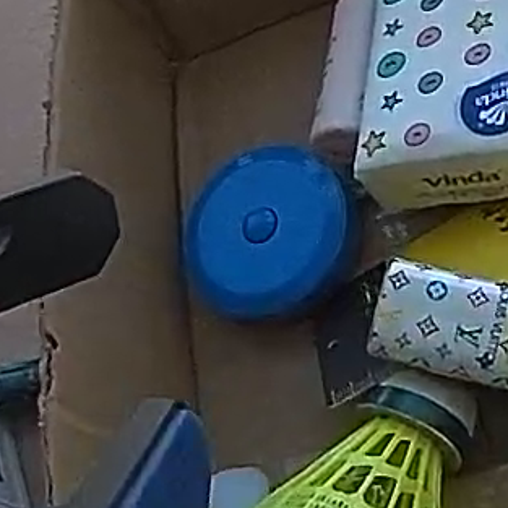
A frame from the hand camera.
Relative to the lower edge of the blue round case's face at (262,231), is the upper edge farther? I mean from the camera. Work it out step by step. Normal (right, down, forward): x=-0.45, y=-0.35, z=-0.82
Result: yes
